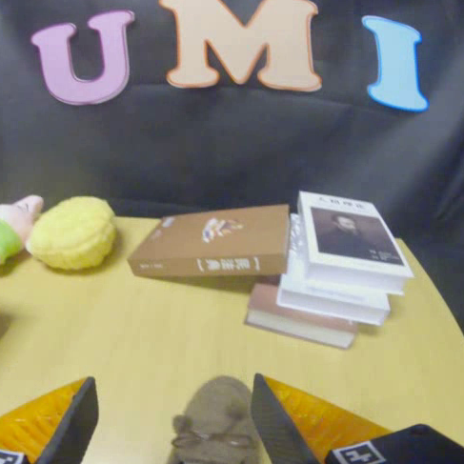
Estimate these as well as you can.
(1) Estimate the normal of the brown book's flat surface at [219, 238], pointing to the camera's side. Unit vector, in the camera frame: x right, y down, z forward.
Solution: (-0.25, -0.85, -0.46)
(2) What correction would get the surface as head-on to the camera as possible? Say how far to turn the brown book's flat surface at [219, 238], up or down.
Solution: Turn it down by 61°.
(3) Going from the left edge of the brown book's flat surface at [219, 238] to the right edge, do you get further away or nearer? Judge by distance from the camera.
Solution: Nearer.
